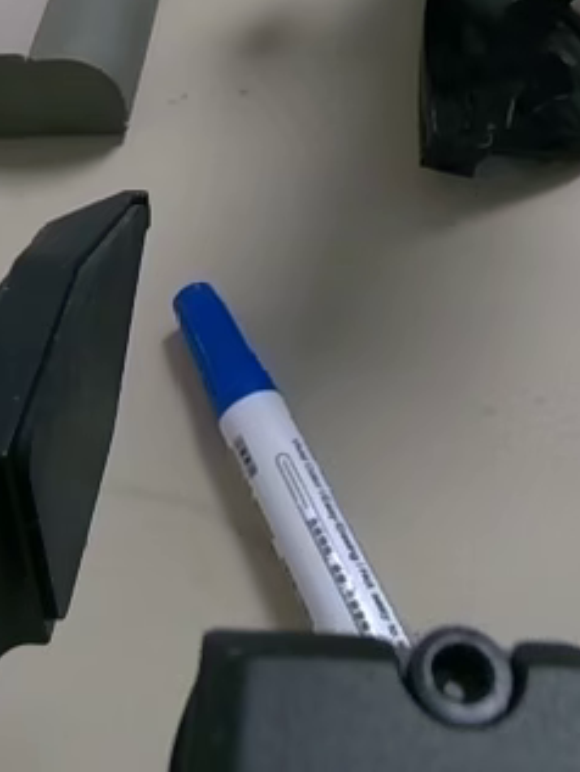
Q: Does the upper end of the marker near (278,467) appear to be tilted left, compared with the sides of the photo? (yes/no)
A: yes
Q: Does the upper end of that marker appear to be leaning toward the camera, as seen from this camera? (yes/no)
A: no
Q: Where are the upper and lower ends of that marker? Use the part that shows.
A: (186,287) and (379,662)
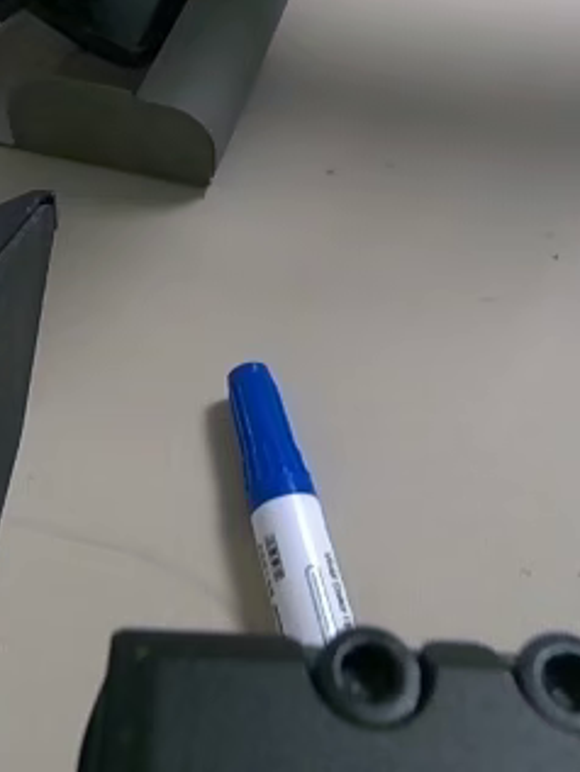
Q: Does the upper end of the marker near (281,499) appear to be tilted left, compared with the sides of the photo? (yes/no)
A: yes
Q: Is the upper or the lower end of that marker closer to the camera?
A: lower
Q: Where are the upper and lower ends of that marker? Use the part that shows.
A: (245,364) and (321,645)
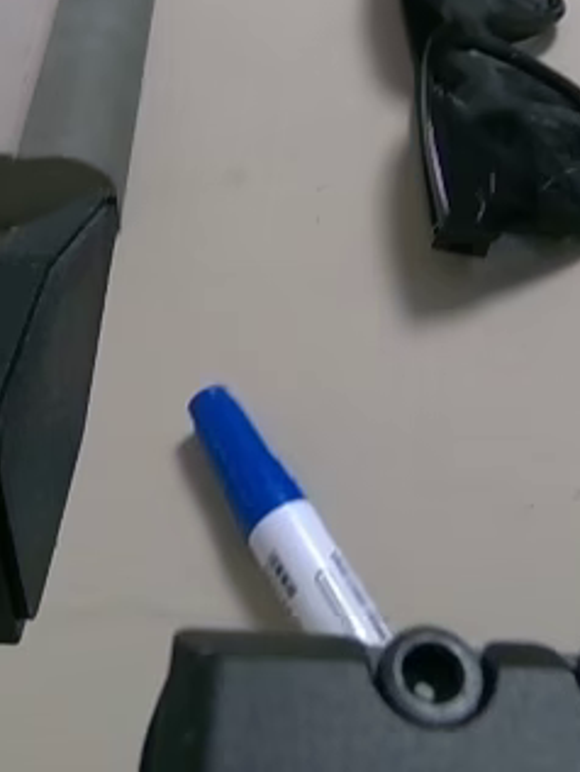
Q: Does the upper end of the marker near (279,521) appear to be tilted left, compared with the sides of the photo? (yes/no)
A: yes
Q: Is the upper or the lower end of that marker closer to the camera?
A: lower
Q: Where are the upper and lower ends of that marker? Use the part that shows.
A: (199,392) and (365,659)
